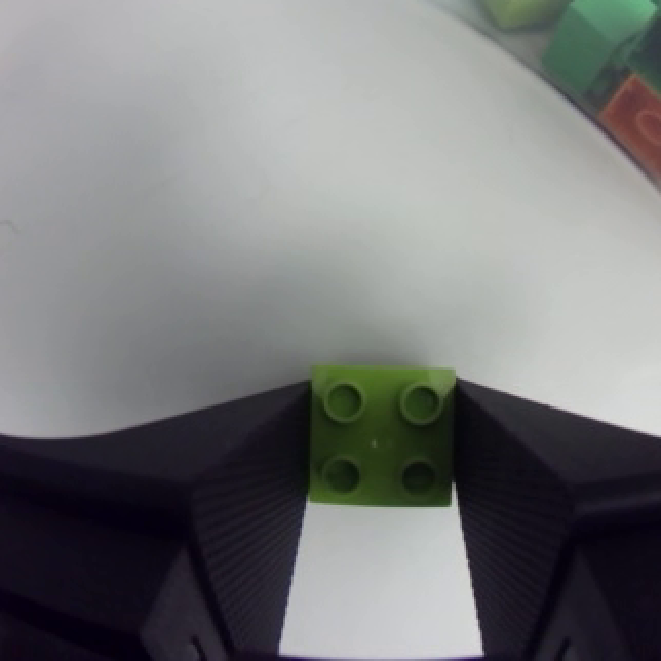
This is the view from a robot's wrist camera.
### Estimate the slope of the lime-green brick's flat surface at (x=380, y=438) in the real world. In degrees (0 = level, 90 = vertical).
4 degrees

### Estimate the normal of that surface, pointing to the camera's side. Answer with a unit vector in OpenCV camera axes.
x=-0.14, y=-0.02, z=-0.99

